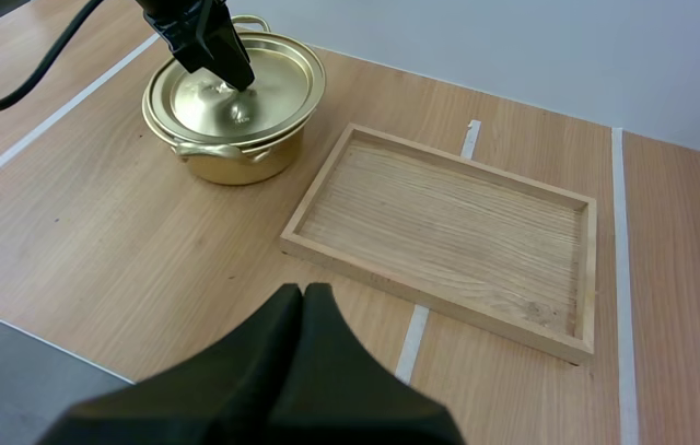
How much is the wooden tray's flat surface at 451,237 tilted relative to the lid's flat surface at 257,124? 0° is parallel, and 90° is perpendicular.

0 deg

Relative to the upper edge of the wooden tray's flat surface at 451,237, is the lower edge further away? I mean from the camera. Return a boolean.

false

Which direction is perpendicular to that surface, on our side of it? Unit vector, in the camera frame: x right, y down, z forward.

[0.04, -0.56, -0.83]

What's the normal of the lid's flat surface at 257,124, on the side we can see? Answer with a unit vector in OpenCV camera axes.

[0.04, -0.56, -0.83]

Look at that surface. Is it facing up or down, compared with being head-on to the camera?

up

